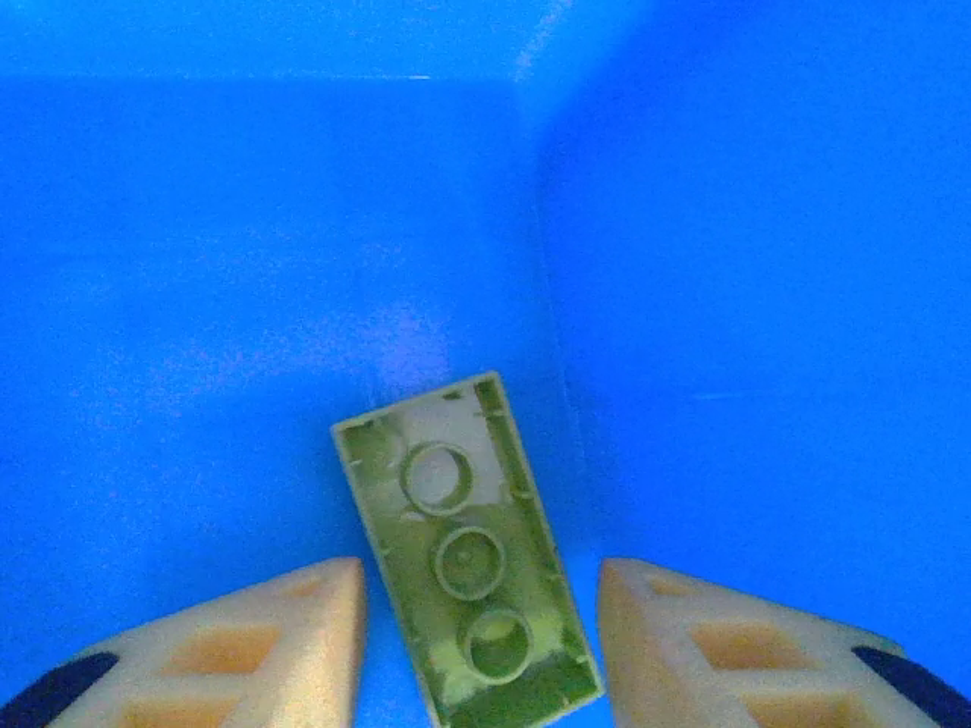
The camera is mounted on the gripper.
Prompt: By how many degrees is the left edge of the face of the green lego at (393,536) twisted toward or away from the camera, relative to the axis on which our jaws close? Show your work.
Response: Normal (right, down, forward): x=0.25, y=-0.07, z=-0.96
Line between the fingertips: x=1.00, y=-0.01, z=0.01
Result: Toward by 14°.

